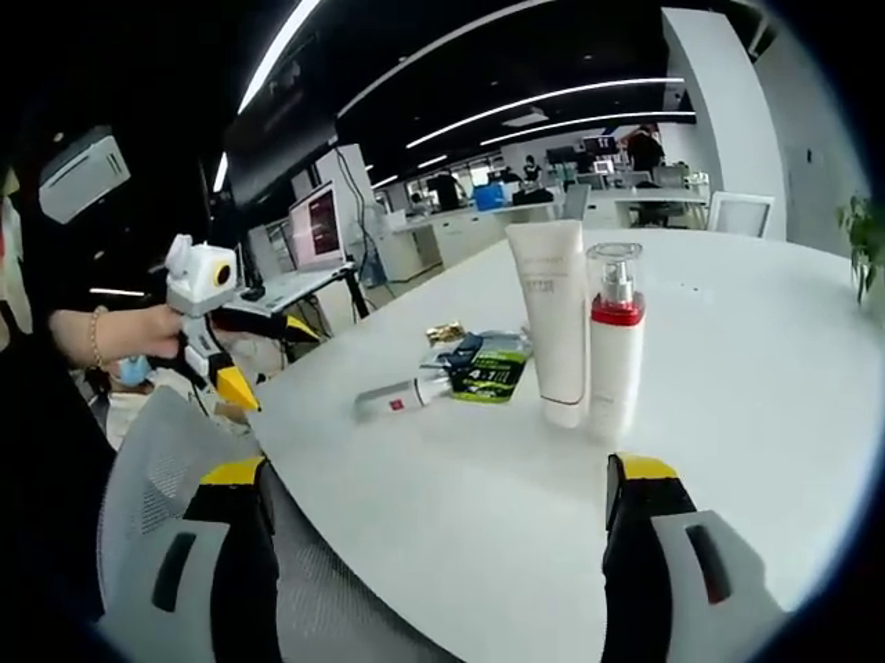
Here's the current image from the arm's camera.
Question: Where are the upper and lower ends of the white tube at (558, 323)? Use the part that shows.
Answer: (545, 219) and (560, 428)

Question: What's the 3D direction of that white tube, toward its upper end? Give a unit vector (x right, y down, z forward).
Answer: x=-0.23, y=-0.90, z=-0.38

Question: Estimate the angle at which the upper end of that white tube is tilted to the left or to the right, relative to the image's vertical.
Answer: left by 4 degrees

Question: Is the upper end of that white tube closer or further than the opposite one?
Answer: closer

